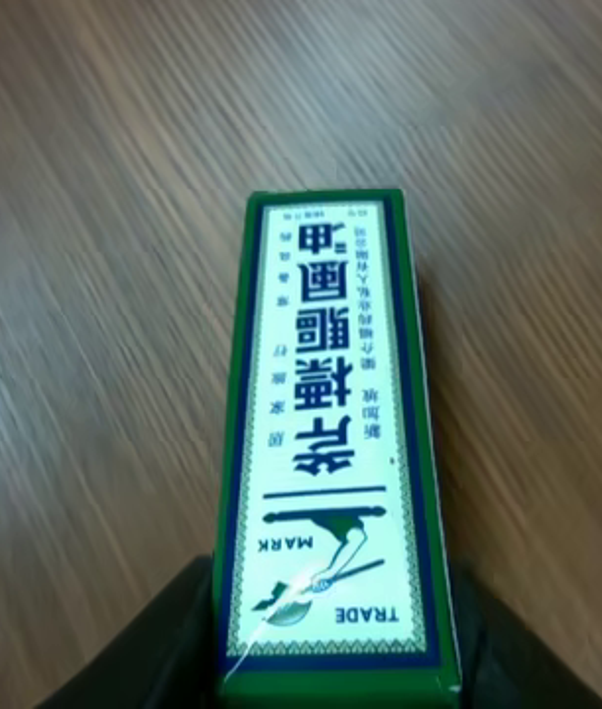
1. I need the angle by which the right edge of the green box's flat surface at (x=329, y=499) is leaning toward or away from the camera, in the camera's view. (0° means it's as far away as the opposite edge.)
toward by 4 degrees
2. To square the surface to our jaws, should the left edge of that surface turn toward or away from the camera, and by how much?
turn it toward the camera by 3 degrees
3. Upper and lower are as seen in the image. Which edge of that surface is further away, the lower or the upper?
upper
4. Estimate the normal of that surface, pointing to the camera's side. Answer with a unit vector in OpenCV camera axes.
x=-0.09, y=-0.62, z=-0.78
